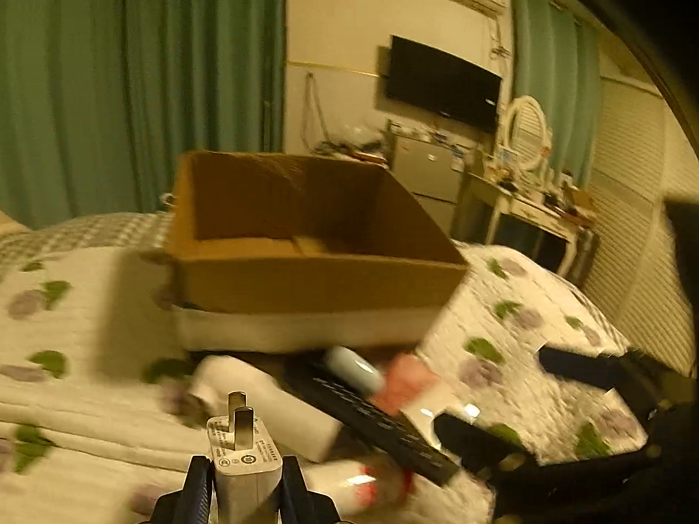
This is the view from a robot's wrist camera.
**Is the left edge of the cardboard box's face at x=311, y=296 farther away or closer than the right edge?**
closer

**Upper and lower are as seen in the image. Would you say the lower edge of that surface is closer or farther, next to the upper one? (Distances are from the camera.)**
farther

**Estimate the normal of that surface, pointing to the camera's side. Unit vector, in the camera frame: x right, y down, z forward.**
x=0.37, y=0.57, z=-0.74

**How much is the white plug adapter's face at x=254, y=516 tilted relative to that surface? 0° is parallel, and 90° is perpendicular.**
31°

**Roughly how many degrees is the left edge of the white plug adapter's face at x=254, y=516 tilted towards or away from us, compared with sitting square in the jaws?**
7° towards us

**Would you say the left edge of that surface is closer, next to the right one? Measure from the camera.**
yes

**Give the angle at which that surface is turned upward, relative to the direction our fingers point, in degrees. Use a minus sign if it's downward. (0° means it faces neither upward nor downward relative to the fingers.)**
-8

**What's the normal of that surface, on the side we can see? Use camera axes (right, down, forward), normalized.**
x=0.42, y=0.07, z=-0.91

